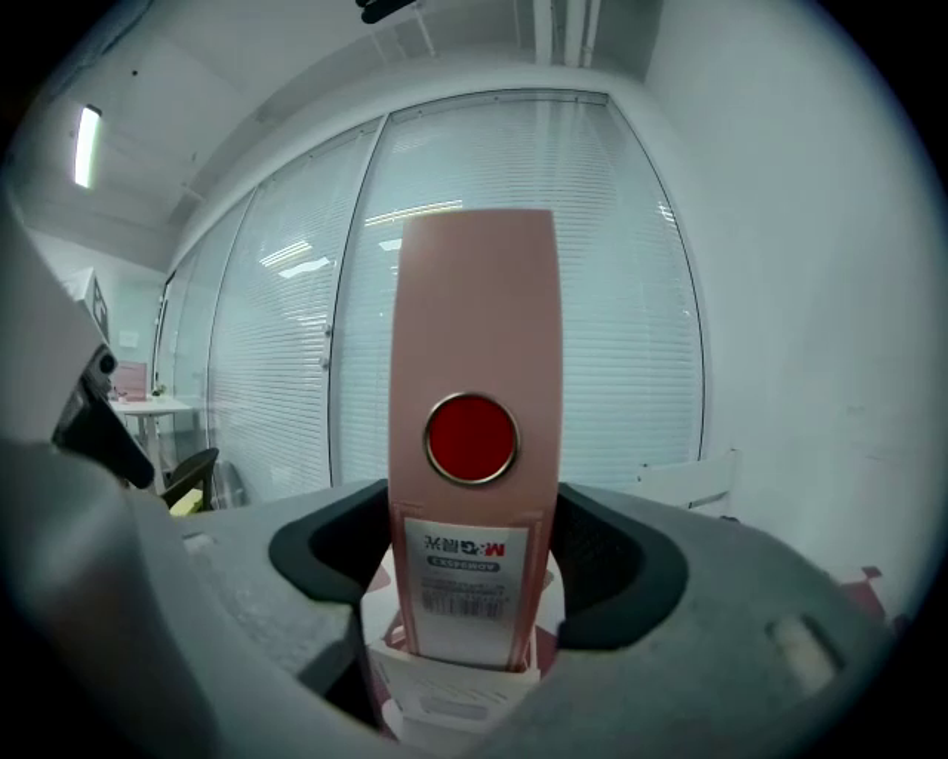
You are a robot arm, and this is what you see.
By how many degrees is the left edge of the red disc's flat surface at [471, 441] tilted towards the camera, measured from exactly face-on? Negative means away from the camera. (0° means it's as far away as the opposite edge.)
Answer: -4
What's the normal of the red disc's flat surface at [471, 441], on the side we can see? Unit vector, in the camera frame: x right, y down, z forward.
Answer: [-0.07, -0.04, -1.00]
